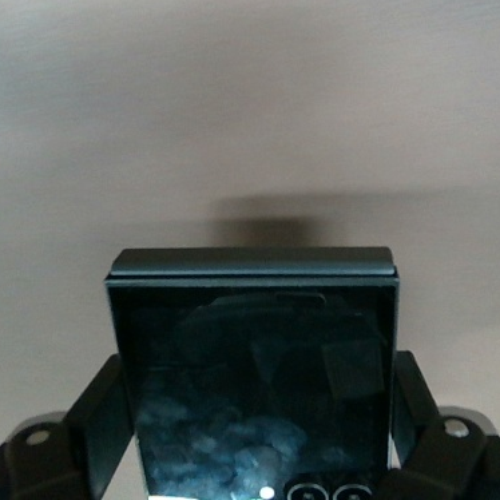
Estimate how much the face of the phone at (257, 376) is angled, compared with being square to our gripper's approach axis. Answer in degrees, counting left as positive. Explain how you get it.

Normal (right, down, forward): (-0.12, 0.44, -0.89)
Fingers: (0.08, -0.24, 0.97)
Result: 3

